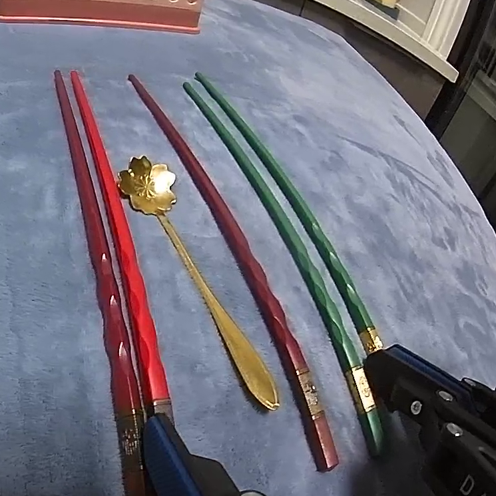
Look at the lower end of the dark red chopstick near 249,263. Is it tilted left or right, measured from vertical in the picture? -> Right
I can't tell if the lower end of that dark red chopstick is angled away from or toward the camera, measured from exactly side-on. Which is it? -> Toward
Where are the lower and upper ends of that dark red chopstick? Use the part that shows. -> 329,470 and 129,76
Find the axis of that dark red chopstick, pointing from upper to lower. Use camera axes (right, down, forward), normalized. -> x=0.43, y=0.78, z=-0.45
